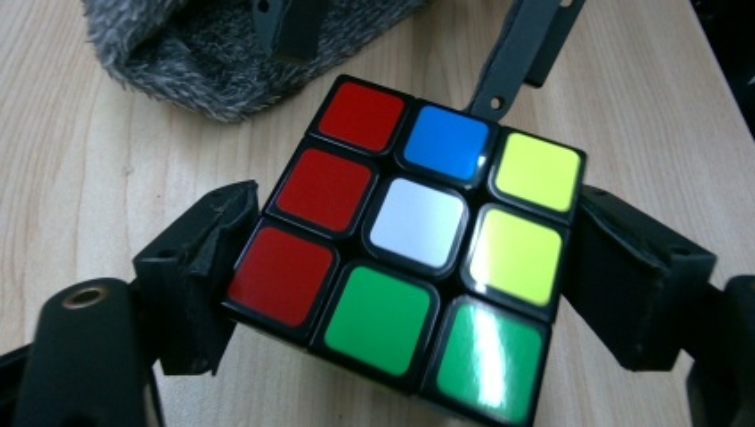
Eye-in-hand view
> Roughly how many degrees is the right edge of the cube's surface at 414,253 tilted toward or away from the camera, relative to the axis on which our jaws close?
toward by 1 degree
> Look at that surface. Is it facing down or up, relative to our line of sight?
up
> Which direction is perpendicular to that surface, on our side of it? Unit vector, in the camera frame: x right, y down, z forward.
x=-0.01, y=-0.38, z=-0.92
